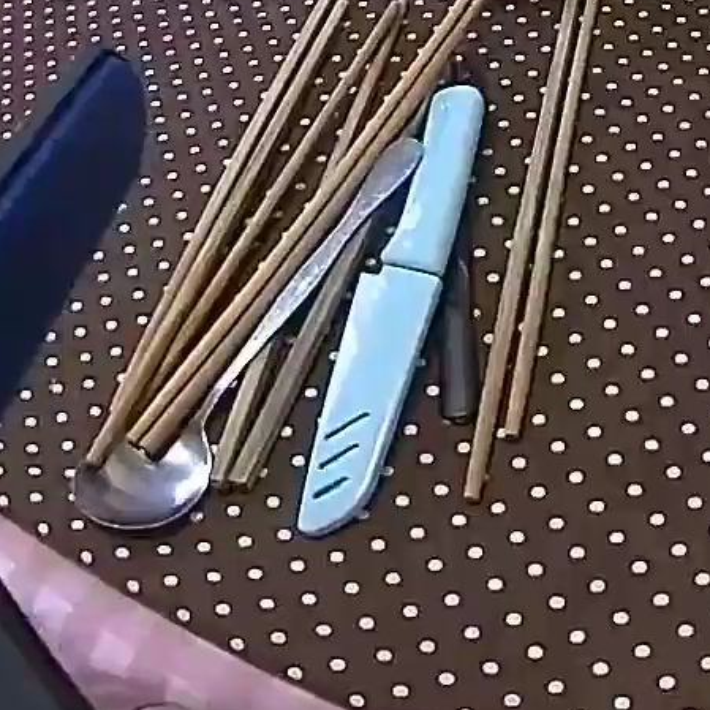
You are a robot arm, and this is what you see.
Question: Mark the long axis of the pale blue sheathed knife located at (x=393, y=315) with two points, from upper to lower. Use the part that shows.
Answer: (x=468, y=85) and (x=318, y=539)

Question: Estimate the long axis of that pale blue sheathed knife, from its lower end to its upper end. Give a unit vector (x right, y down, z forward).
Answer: x=0.30, y=-0.86, z=0.41

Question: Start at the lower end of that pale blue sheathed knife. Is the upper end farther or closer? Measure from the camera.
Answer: farther

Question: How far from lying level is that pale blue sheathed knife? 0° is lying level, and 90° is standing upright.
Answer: 4°

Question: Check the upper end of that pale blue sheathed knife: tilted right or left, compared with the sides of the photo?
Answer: right

